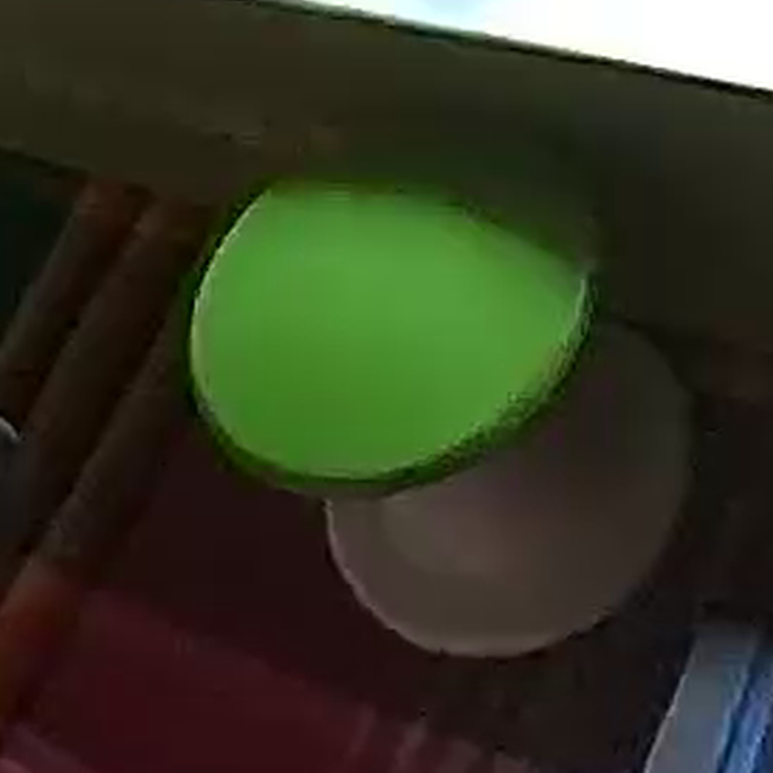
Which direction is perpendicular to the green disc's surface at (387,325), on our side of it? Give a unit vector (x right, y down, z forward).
(-0.38, -0.52, -0.76)

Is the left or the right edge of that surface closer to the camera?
The right edge

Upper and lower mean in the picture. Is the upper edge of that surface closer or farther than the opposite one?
Farther

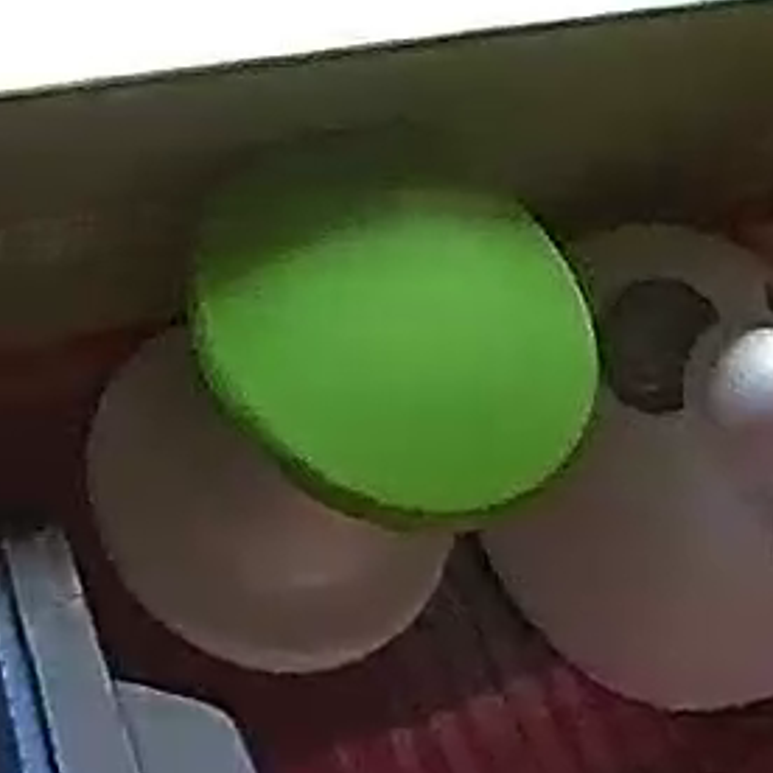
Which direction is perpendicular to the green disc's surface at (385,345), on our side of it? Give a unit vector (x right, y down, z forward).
(0.39, -0.49, -0.78)

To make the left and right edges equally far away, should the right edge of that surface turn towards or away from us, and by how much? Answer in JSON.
{"turn": "towards", "degrees": 26}

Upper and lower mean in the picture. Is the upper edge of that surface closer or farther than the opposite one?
Farther

